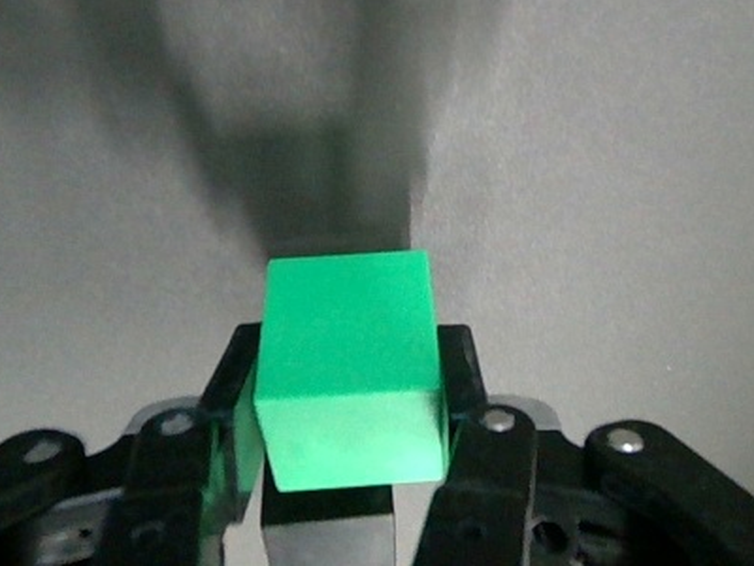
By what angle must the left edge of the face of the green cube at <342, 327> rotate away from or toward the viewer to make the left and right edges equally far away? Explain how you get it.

Normal (right, down, forward): x=-0.02, y=-0.63, z=-0.77
Result: Turn it 4 degrees toward the viewer.

